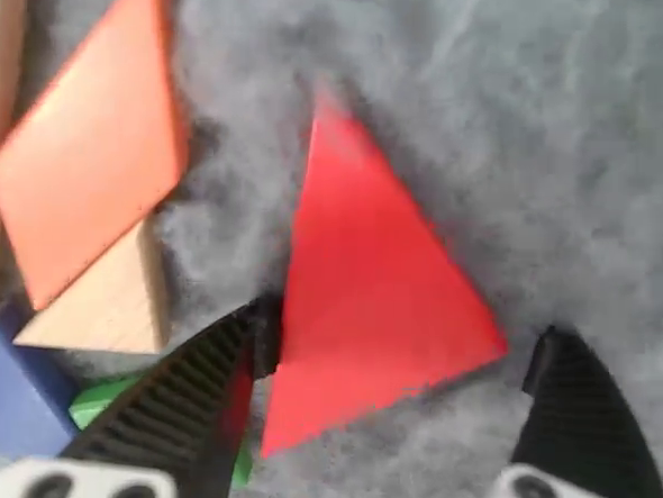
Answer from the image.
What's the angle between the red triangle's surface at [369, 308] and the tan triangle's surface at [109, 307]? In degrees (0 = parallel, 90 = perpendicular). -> 2 deg
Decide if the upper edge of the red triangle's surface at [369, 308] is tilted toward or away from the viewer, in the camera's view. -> toward
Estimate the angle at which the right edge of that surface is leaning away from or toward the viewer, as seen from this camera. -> toward by 1 deg
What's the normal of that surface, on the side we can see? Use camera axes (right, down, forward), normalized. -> (-0.07, 0.51, -0.86)
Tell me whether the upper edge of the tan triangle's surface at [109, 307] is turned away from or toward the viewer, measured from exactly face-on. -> toward
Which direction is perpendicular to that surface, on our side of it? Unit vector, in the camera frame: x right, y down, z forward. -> (-0.03, 0.52, -0.85)
